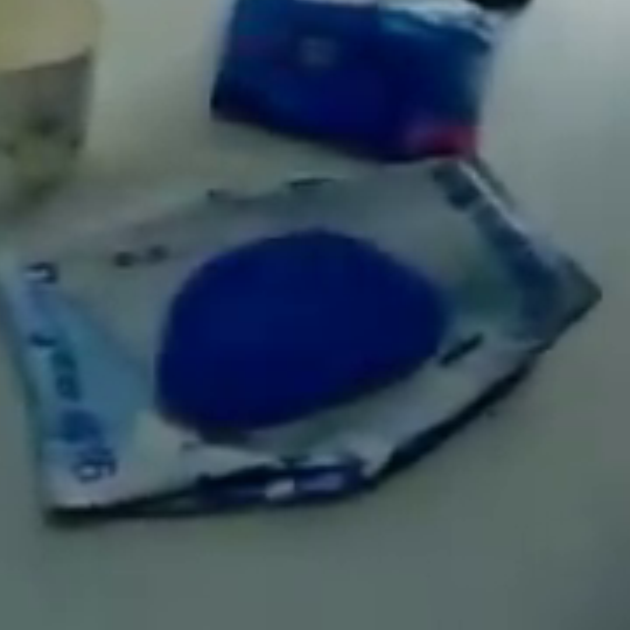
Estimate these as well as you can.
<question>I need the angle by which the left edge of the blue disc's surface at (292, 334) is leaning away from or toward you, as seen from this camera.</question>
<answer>toward me by 5 degrees</answer>
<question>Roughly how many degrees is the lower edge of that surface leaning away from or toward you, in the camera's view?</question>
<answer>toward me by 22 degrees</answer>
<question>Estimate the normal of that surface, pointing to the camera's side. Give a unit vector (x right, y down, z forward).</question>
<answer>[0.10, -0.39, -0.91]</answer>
